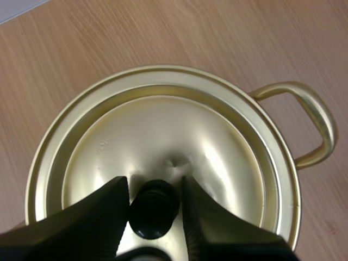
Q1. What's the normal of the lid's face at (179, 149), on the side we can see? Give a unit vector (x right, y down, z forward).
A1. [-0.08, -0.03, -1.00]

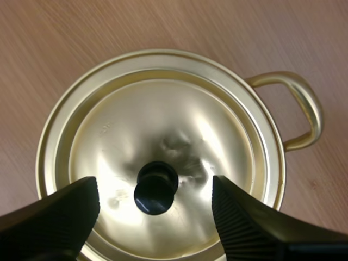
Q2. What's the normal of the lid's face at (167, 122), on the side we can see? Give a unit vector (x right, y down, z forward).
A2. [-0.06, 0.08, -1.00]

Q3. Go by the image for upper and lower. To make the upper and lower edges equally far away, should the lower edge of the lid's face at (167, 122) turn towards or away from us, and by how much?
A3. Turn it towards us by 2°.

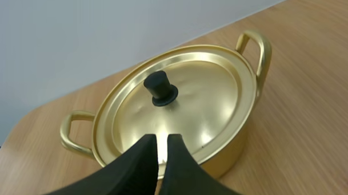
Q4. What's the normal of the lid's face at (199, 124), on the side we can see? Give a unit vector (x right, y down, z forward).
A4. [-0.36, -0.70, -0.62]

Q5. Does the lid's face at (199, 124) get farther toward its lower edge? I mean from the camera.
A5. Nope.

